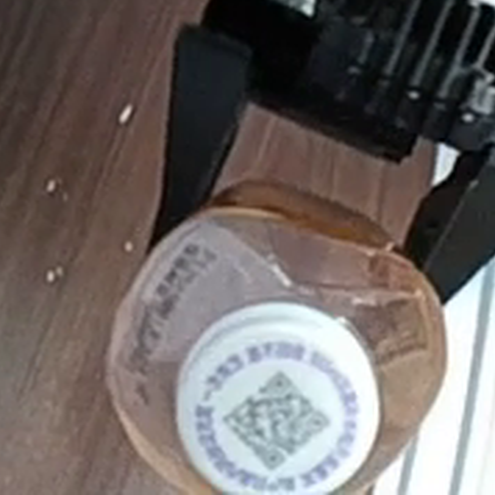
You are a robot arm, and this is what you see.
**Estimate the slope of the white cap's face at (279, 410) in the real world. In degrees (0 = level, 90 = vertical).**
31 degrees

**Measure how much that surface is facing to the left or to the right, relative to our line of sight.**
Left by 1 degree

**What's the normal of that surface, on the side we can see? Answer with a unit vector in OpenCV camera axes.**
x=-0.05, y=0.04, z=-1.00

